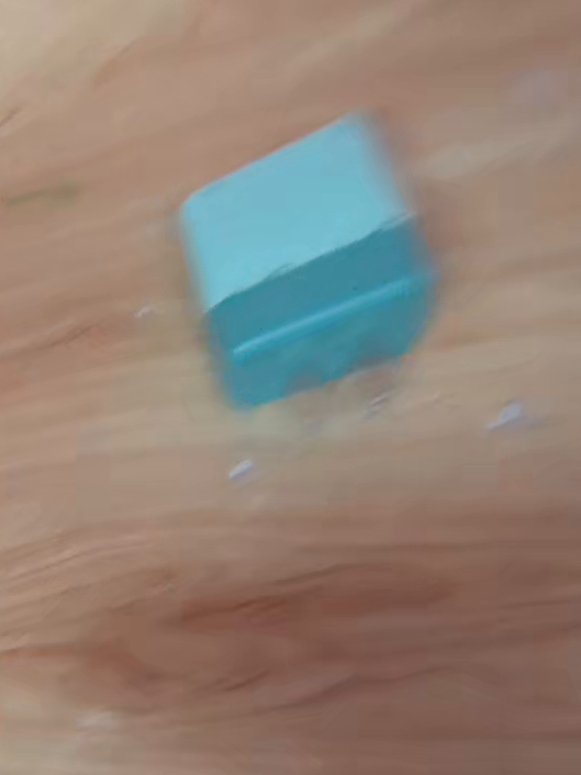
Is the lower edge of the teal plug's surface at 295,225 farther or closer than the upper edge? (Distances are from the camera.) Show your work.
Normal (right, down, forward): x=-0.06, y=-0.53, z=-0.85
Result: closer

